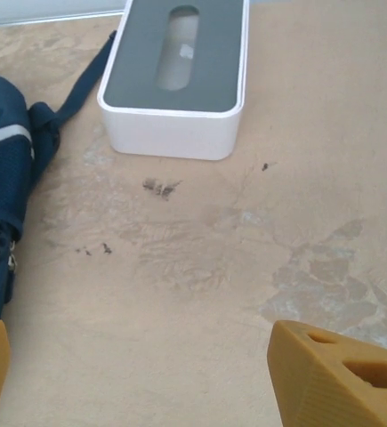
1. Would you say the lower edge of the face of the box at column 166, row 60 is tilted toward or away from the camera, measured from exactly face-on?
toward the camera
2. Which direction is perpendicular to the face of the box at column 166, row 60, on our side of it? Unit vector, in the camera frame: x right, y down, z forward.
[0.03, -0.46, -0.89]
